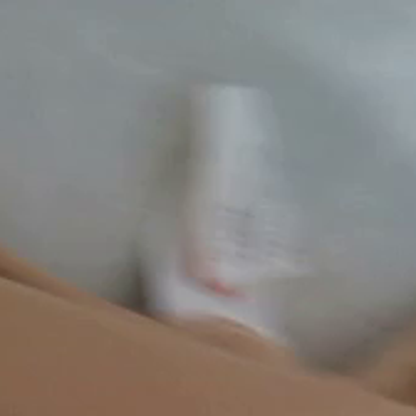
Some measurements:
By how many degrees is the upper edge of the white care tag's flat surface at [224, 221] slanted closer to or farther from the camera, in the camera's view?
closer by 10°
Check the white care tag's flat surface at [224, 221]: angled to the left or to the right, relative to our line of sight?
right
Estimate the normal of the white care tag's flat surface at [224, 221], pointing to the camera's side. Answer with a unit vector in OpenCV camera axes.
[0.64, 0.12, -0.76]
